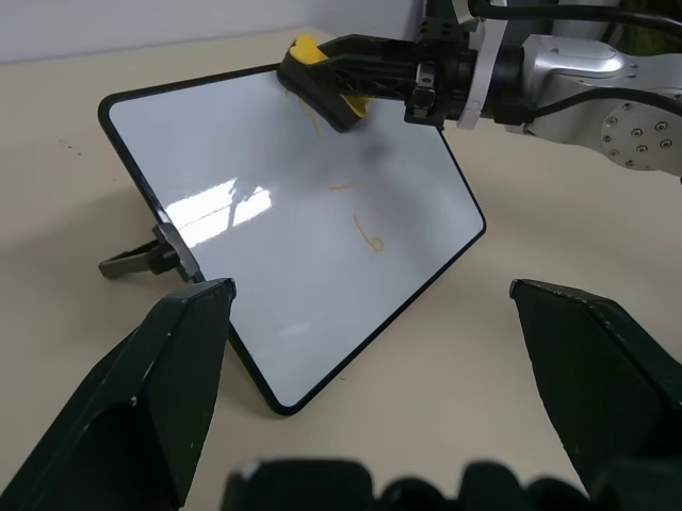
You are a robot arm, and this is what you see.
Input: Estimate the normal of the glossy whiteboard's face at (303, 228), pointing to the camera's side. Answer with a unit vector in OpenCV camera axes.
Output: (0.59, -0.22, -0.78)
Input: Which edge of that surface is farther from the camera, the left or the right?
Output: right
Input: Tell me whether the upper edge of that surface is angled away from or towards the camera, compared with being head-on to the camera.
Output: away
